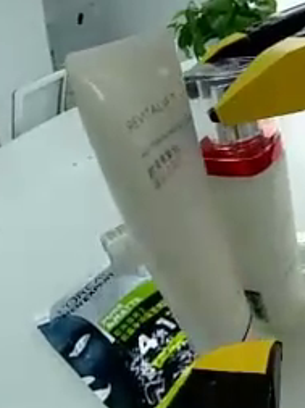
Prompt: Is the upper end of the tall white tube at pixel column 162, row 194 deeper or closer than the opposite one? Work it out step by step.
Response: Ends: upper column 117, row 37; lower column 230, row 345
Axis, lower to upper (right, down, forward): [-0.34, -0.85, -0.41]
Result: closer

